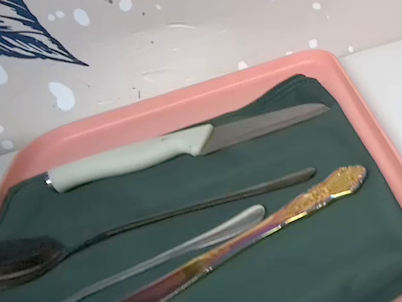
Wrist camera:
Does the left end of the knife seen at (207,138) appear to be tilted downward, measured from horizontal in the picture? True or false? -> true
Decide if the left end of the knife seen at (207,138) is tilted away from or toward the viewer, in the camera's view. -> away
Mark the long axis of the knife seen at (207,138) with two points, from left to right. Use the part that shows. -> (46,179) and (328,107)
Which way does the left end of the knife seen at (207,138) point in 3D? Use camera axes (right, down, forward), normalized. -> [-0.94, 0.24, 0.25]
